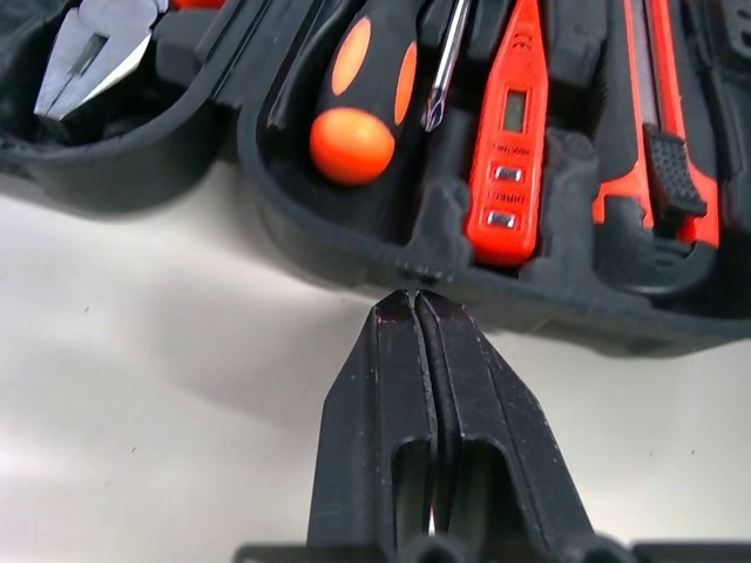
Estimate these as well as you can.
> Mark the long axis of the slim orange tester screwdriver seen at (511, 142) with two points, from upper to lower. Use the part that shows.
(524, 0) and (500, 265)
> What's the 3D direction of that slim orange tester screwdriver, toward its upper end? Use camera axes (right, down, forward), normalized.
(0.19, -0.89, 0.41)
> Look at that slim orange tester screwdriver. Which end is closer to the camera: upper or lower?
The lower end
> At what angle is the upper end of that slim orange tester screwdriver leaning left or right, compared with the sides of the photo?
Right by 5°
